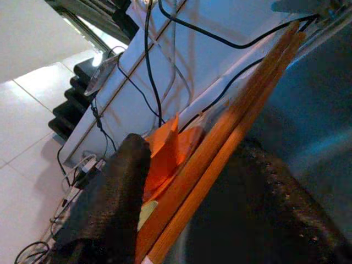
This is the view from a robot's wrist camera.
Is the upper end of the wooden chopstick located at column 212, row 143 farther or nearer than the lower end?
farther

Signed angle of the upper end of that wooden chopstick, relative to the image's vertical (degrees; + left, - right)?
-36

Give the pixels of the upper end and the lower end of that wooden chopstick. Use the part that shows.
column 298, row 23 and column 130, row 258

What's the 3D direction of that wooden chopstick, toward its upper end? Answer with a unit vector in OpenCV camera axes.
[0.58, -0.70, 0.42]

